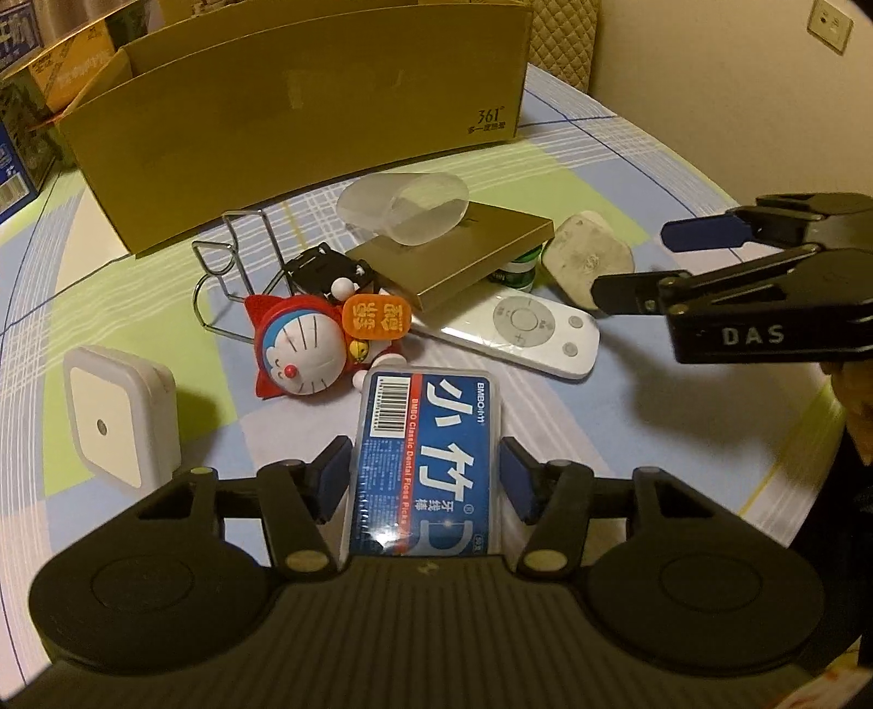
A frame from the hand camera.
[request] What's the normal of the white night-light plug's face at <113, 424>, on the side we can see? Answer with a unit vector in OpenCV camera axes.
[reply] [-0.10, 0.20, -0.98]
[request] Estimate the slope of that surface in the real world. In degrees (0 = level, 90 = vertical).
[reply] 43°.
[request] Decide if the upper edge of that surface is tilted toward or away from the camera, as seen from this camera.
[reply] Toward.
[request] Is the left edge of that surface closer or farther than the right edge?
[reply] Farther.
